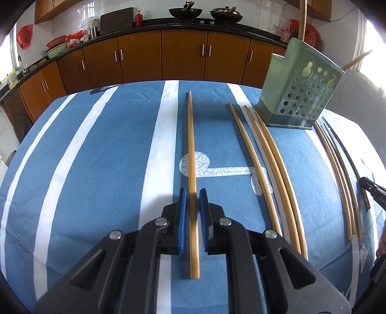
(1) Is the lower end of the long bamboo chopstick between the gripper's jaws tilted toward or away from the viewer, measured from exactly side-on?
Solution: toward
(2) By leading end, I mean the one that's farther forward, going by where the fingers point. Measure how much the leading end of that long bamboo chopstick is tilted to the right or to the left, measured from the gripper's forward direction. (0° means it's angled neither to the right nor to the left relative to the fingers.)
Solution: 2 degrees left
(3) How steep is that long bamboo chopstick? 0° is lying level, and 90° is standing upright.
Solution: 0 degrees
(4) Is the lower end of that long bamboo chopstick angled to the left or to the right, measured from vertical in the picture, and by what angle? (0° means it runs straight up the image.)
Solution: 2 degrees right
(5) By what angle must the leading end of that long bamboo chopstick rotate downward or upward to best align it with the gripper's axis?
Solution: turn it 36 degrees down
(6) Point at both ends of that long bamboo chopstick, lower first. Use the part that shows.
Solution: (195, 279) and (189, 91)
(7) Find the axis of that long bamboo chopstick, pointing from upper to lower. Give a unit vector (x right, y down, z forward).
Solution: x=0.03, y=0.78, z=-0.63
